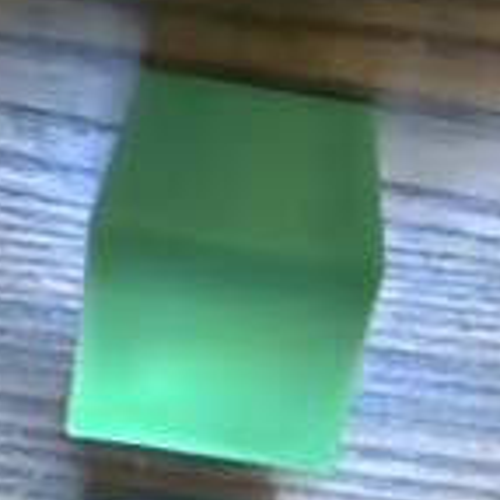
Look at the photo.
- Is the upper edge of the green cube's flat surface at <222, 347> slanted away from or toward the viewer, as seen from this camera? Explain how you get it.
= Normal (right, down, forward): (-0.06, 0.60, -0.80)
Result: toward the viewer
